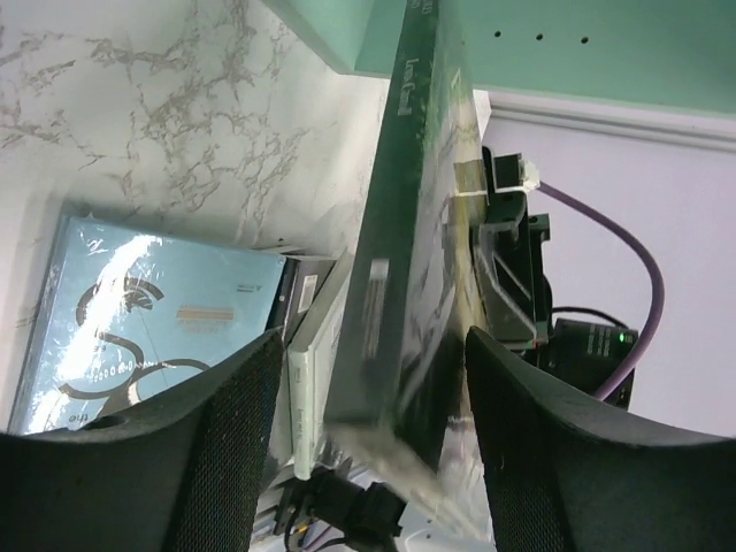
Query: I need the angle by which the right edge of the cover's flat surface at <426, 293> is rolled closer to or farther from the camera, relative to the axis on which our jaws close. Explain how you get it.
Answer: Normal (right, down, forward): x=0.93, y=-0.05, z=-0.37
Line between the fingertips: x=1.00, y=-0.01, z=-0.02
Result: 69 degrees farther
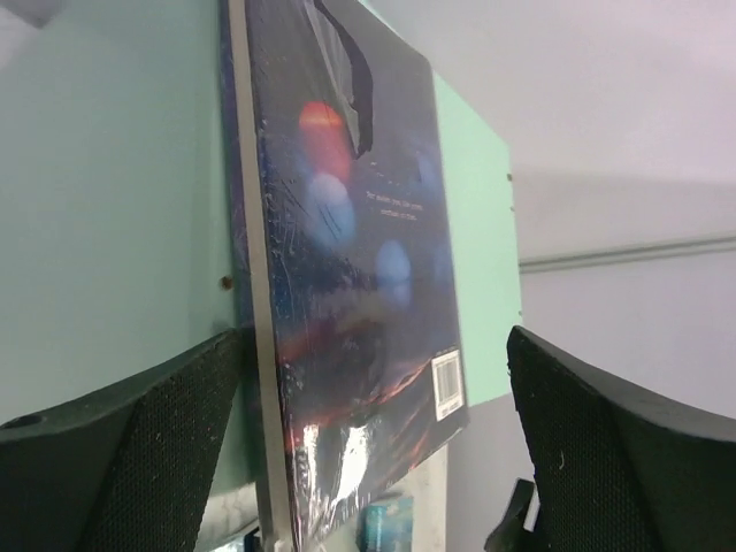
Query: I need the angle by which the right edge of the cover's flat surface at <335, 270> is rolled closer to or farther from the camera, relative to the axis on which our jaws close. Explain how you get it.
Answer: Normal (right, down, forward): x=0.81, y=-0.12, z=-0.58
Line between the fingertips: x=1.00, y=-0.01, z=-0.02
Result: 55 degrees farther
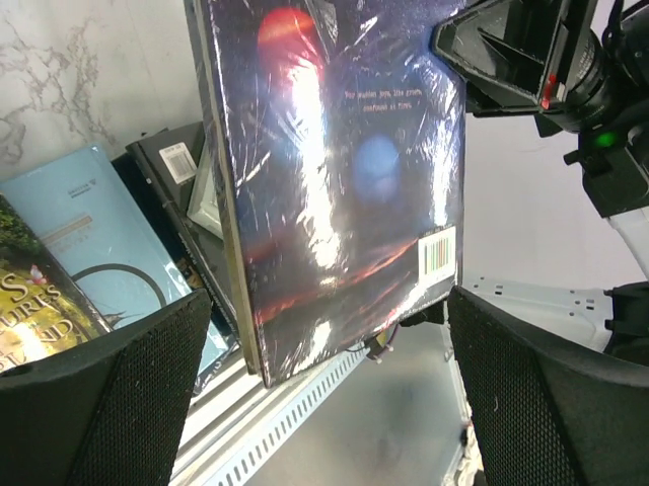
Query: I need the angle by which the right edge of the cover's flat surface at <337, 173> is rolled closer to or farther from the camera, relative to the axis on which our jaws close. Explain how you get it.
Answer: Normal (right, down, forward): x=0.60, y=0.15, z=-0.79
Line between the fingertips: x=1.00, y=-0.01, z=-0.02
Result: 38 degrees farther
